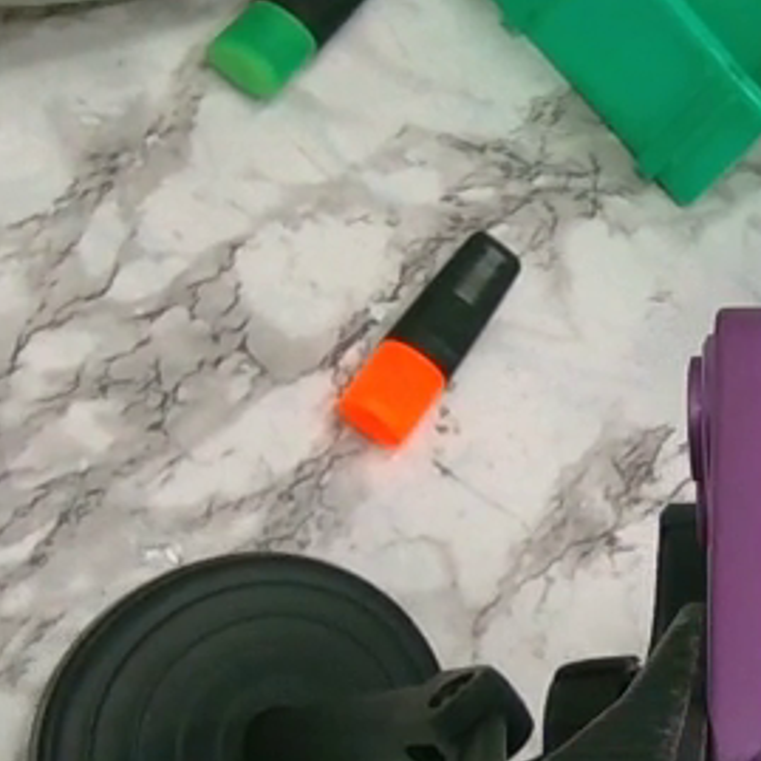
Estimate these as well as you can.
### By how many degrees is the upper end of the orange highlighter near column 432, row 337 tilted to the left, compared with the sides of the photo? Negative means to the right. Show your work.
Ends: upper column 500, row 244; lower column 363, row 433
Result: -36

